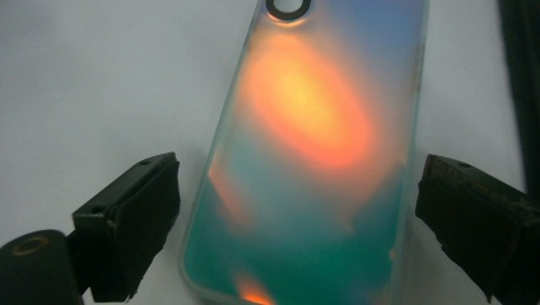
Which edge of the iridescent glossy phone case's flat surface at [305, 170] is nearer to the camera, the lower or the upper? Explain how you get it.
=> Normal (right, down, forward): [-0.02, -0.25, -0.97]
Result: Lower
